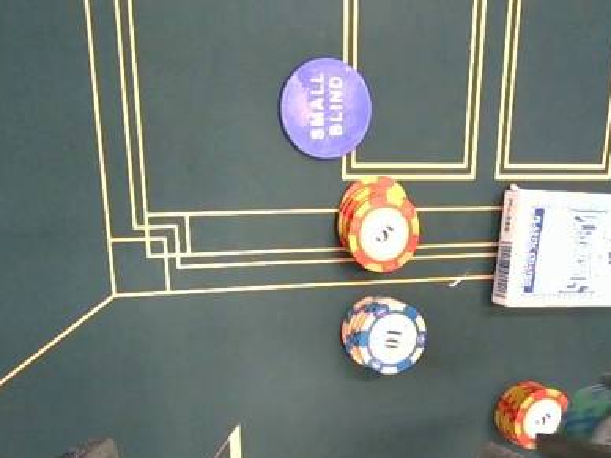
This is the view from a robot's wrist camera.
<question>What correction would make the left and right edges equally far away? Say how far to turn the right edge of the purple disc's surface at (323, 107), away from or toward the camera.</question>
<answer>Turn it toward the camera by 16°</answer>
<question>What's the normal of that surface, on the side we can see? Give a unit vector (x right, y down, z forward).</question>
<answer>[0.25, 0.07, -0.97]</answer>
